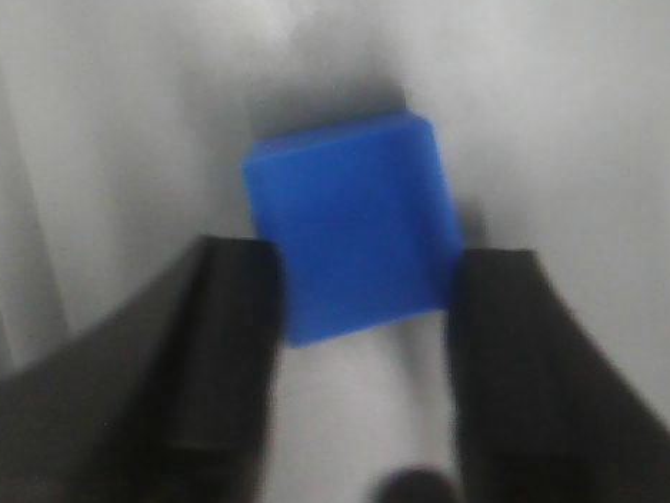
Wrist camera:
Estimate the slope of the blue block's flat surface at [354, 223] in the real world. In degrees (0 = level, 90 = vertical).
11 deg
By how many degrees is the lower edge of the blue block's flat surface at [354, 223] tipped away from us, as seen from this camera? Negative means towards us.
5
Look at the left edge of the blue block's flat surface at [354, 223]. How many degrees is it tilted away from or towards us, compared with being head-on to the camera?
towards us by 6 deg
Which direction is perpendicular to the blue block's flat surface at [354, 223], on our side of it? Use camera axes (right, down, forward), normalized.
[0.07, 0.13, -0.99]
